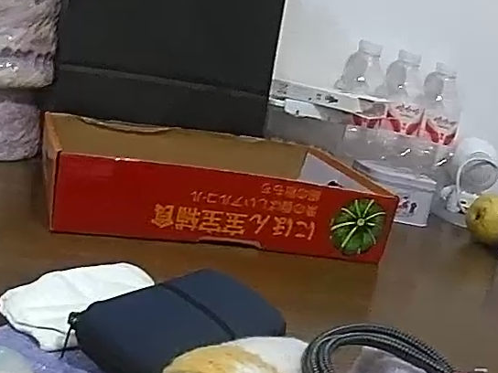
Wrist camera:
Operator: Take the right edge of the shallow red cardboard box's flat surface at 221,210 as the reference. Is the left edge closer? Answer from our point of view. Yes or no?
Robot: Yes.
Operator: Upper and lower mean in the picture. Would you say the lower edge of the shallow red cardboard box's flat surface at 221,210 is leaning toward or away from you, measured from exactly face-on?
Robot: Away.
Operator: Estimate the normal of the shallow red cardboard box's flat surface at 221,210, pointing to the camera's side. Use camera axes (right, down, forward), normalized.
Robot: [0.30, 0.30, -0.91]
